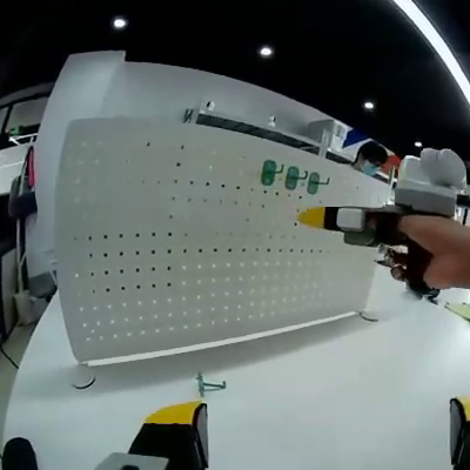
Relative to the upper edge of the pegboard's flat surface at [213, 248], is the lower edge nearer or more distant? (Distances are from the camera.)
More distant
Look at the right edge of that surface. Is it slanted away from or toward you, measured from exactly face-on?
Away
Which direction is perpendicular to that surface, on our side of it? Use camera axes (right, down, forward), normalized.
(0.38, 0.16, -0.91)
